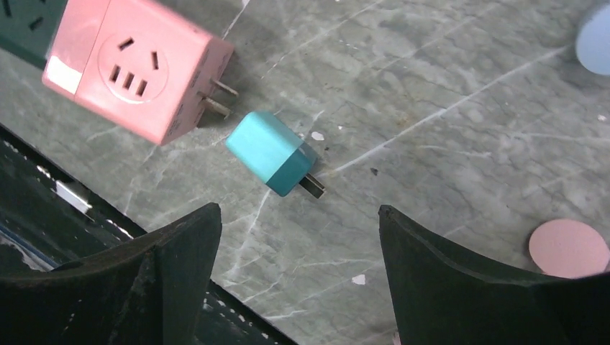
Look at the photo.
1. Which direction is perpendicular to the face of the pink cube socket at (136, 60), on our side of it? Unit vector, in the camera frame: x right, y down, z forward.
x=0.02, y=0.29, z=-0.96
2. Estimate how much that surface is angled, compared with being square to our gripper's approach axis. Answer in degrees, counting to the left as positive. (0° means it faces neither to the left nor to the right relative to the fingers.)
-3
